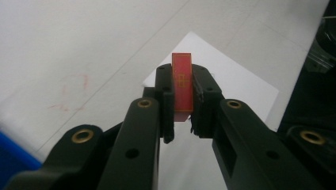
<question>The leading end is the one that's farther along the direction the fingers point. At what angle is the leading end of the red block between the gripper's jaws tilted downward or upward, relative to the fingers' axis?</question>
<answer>59 degrees upward</answer>
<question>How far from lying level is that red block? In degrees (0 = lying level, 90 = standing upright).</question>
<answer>9 degrees</answer>
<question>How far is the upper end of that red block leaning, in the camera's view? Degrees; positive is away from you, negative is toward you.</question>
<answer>16</answer>
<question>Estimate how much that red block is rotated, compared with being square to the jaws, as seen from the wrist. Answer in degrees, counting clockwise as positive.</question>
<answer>-3</answer>
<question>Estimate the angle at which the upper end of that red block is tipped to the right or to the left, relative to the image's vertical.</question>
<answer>4 degrees to the left</answer>
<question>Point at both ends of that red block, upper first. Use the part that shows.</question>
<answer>(180, 53) and (185, 121)</answer>
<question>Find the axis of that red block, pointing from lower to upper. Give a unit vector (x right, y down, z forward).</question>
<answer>(-0.05, -0.97, 0.23)</answer>
